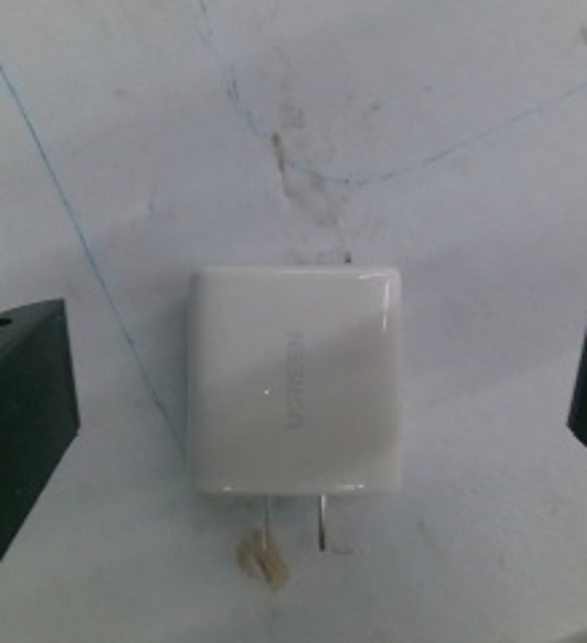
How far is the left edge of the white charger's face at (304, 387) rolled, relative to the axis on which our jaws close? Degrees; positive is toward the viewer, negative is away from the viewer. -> -2
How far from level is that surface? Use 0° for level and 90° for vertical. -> 1°
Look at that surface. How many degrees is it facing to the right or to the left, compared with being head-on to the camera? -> right by 2°
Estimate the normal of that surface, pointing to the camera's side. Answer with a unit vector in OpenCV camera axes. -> x=0.01, y=-0.07, z=-1.00
